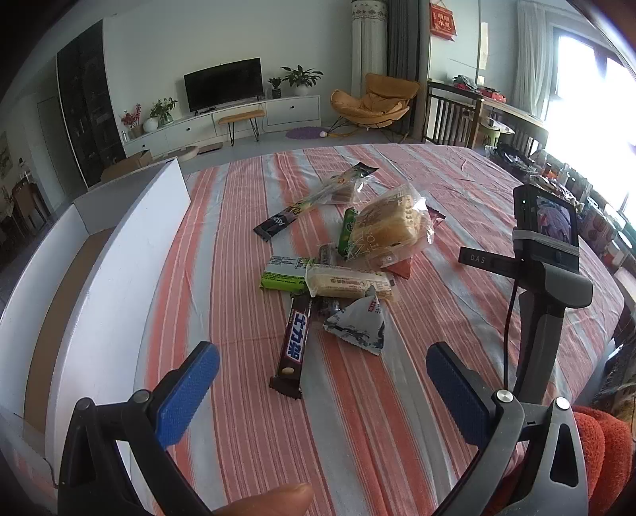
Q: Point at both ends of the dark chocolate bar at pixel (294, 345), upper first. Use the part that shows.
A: (305, 293) and (284, 397)
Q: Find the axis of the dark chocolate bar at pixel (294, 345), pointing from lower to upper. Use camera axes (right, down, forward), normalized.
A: (0.14, -0.74, 0.66)
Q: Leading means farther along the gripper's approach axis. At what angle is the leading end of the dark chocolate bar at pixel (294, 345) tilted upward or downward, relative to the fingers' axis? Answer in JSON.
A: {"direction": "up", "degrees": 36}
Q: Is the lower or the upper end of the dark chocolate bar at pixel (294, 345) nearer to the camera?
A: the lower end
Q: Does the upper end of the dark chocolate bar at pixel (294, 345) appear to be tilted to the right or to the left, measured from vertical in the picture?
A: right
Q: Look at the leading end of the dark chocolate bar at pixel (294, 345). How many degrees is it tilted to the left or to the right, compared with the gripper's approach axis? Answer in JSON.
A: {"direction": "right", "degrees": 10}
